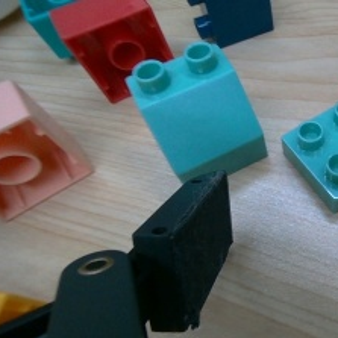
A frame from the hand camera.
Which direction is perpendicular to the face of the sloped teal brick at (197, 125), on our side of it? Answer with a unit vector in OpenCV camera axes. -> (-0.04, 0.17, -0.99)
